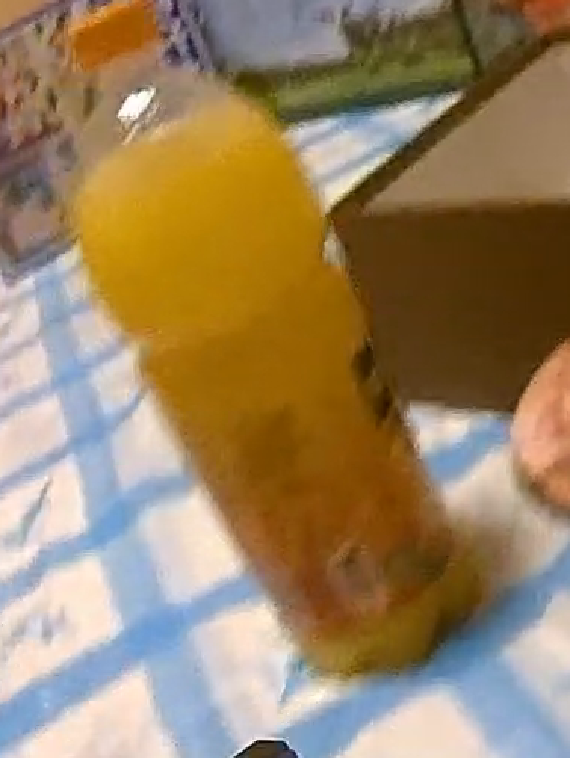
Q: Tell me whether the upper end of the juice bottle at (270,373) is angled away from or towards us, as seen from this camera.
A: towards us
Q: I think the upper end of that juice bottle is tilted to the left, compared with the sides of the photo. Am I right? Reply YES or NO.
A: YES
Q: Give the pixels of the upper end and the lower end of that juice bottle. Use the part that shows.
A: (142,78) and (413,664)
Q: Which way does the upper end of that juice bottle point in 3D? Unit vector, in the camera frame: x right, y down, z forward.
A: x=-0.40, y=-0.86, z=-0.33
